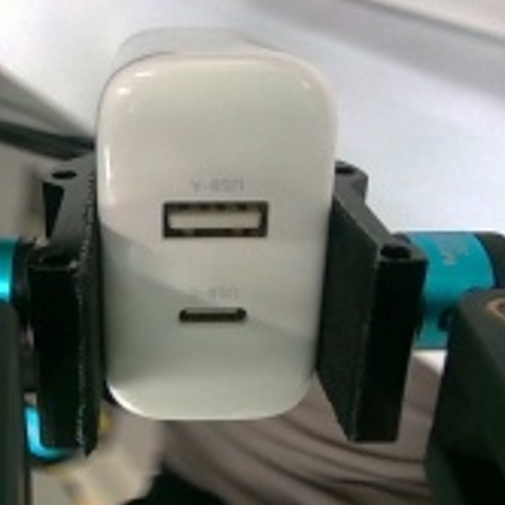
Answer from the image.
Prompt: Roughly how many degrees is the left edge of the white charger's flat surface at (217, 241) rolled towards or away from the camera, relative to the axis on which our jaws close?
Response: away from the camera by 1°

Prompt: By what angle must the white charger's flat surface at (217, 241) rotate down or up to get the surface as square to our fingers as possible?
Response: 0°

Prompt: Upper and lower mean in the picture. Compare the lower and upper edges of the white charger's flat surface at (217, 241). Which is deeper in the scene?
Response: the lower edge

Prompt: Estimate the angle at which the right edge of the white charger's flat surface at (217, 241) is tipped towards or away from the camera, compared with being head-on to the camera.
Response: away from the camera by 6°

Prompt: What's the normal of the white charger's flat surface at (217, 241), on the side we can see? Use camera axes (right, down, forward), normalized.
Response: (0.15, 0.38, -0.91)

